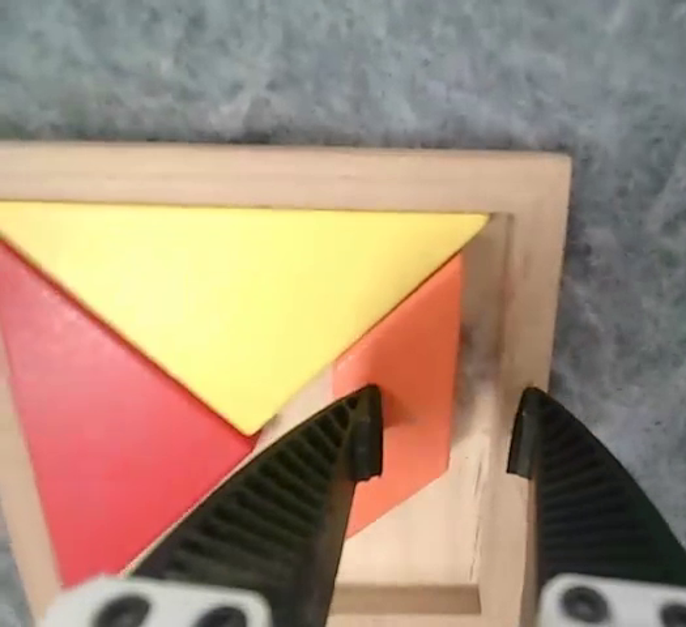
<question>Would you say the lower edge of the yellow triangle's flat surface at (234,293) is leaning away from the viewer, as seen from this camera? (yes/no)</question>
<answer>yes</answer>
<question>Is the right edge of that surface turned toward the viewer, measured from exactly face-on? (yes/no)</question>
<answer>yes</answer>
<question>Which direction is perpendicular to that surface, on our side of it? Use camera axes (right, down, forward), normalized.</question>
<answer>x=-0.11, y=0.37, z=-0.92</answer>
